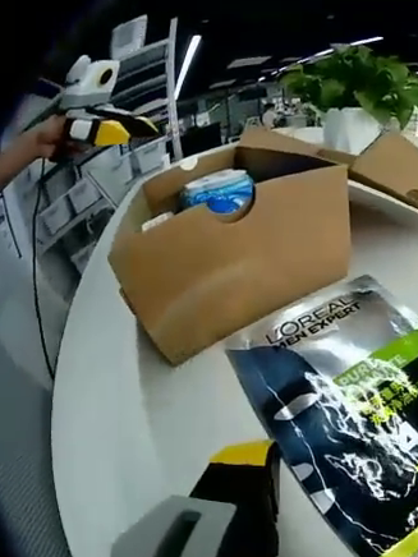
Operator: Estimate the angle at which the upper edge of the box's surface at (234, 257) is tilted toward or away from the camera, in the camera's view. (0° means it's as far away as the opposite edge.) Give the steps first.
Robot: Normal (right, down, forward): x=0.20, y=0.44, z=-0.87
Result: toward the camera by 24°
